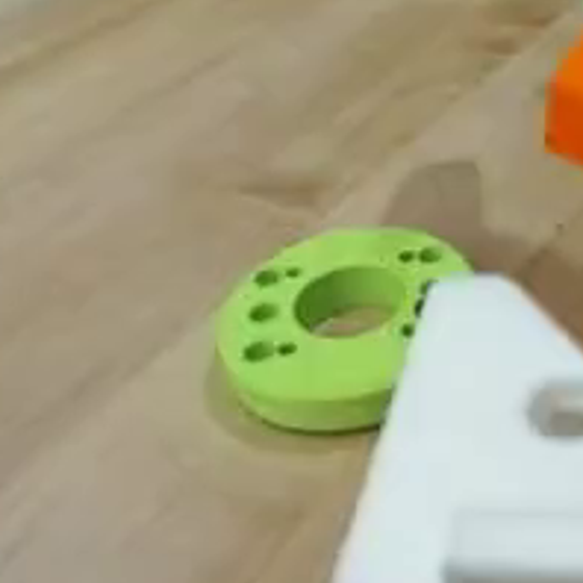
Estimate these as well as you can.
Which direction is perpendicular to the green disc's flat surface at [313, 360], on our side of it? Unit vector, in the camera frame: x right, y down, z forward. [-0.19, -0.74, -0.64]
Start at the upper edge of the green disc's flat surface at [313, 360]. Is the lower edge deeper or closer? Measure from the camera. Closer
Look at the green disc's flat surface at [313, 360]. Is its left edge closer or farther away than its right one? Farther away
